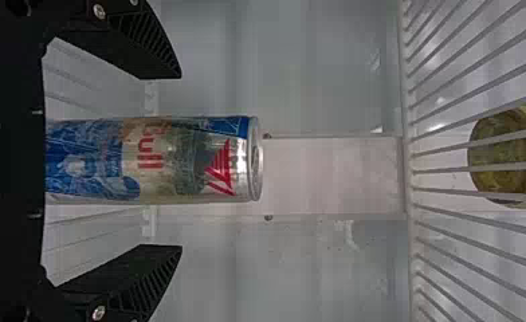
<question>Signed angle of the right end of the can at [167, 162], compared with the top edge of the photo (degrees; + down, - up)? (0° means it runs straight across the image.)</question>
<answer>0</answer>
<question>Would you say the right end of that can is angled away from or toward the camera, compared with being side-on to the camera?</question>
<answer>toward</answer>
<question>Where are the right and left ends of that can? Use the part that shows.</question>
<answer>[262, 161] and [45, 162]</answer>
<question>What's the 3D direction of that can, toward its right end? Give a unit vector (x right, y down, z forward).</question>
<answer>[0.99, 0.00, -0.11]</answer>
